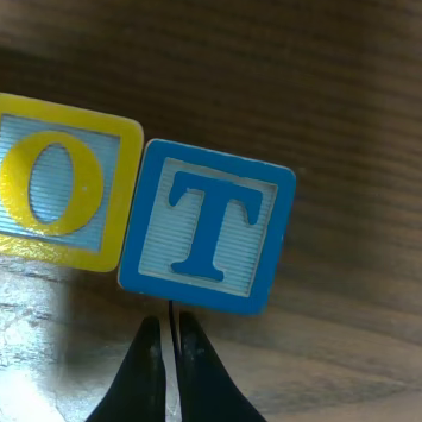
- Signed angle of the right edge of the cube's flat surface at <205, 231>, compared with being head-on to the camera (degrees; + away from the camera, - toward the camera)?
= 10
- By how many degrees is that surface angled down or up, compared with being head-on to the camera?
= down by 10 degrees
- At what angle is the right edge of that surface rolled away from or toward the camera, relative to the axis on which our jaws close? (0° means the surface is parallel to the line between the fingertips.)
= away by 3 degrees
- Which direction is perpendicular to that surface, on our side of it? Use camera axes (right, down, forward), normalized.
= (0.18, 0.11, -0.98)
